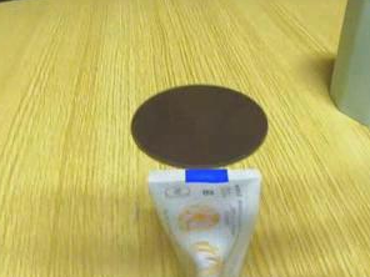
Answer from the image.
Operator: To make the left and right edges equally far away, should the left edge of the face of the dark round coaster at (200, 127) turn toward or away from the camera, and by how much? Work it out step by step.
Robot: Normal (right, down, forward): [-0.03, -0.72, -0.69]
Result: 0°
